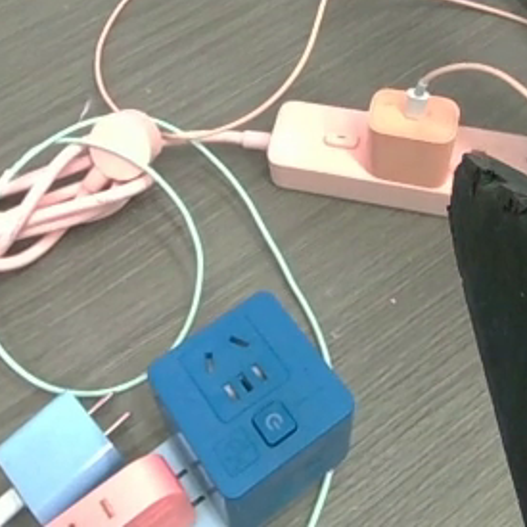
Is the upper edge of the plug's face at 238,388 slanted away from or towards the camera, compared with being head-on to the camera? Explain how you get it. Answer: Normal (right, down, forward): (-0.03, -0.47, -0.88)
Result: Away
